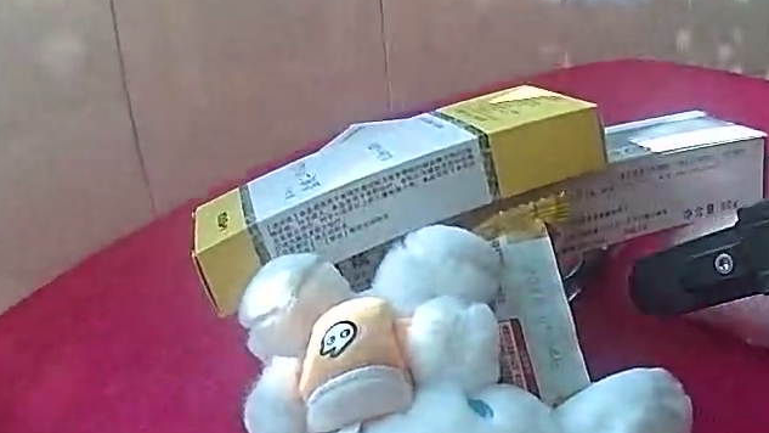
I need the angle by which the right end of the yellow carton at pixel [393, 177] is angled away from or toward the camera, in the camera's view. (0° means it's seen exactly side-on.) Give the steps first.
Ends: right [601, 124]; left [194, 257]
Axis, left to right (right, down, forward): x=0.93, y=-0.30, z=0.20
Result: away from the camera by 14 deg
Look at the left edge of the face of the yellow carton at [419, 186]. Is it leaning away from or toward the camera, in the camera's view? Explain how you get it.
Normal (right, down, forward): x=0.24, y=0.09, z=-0.97
Result: toward the camera
